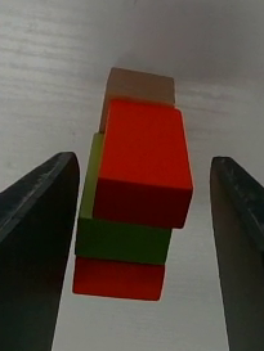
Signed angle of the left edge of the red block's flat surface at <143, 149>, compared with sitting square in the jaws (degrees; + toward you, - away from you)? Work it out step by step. Normal (right, down, forward): [0.12, -0.83, -0.55]
Line between the fingertips: [1.00, 0.01, -0.06]
Result: 8
